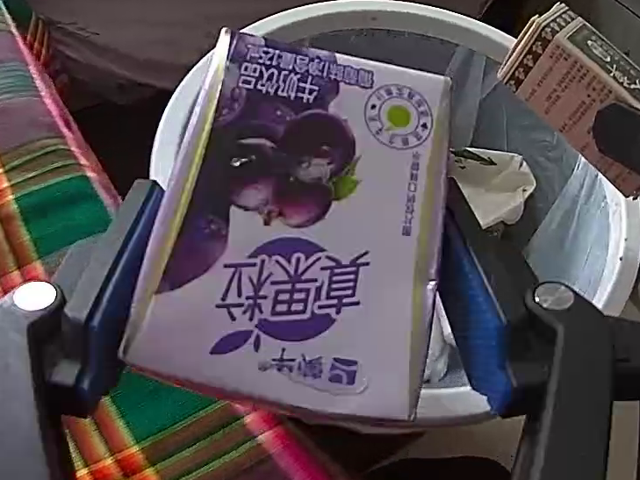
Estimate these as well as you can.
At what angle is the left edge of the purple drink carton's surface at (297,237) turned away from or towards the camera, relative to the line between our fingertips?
5 deg towards
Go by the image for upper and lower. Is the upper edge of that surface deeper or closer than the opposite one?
Deeper
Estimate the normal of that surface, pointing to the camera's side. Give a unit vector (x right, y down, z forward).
(0.15, -0.25, -0.96)
